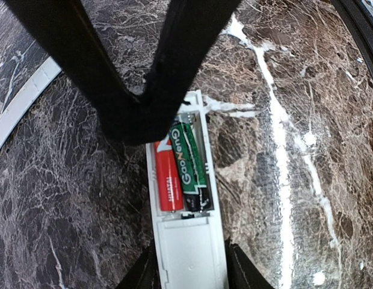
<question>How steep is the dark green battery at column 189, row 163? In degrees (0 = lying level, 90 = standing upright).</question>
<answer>2°.</answer>
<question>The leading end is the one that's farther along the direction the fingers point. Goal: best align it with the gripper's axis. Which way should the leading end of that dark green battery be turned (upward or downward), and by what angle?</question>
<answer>Turn it down by 52°.</answer>
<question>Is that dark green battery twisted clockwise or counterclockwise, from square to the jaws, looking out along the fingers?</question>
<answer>CCW.</answer>
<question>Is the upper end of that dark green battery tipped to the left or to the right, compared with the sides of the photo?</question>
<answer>Left.</answer>
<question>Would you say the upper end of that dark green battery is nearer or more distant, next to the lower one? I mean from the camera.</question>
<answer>More distant.</answer>
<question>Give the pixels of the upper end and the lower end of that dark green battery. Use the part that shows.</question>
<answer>column 179, row 115 and column 200, row 211</answer>
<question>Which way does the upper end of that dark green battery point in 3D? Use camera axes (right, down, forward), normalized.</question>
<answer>x=-0.21, y=-0.95, z=0.25</answer>
